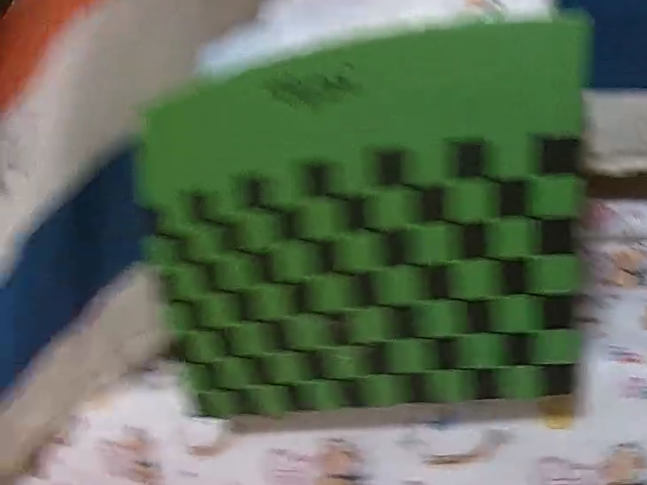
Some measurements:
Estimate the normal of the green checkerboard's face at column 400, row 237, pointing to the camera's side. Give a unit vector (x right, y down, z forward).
x=-0.39, y=0.25, z=-0.89
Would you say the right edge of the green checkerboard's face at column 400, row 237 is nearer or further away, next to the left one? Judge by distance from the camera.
nearer
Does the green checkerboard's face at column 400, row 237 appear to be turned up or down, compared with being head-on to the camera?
down
